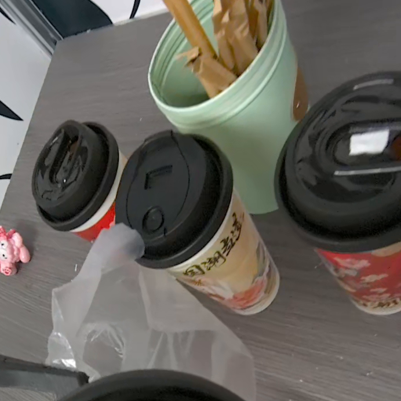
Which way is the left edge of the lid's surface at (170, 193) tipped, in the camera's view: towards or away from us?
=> away from us
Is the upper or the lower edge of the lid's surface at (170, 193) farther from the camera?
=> the upper edge
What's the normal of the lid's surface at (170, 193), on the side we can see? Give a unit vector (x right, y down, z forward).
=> [-0.48, -0.45, -0.75]
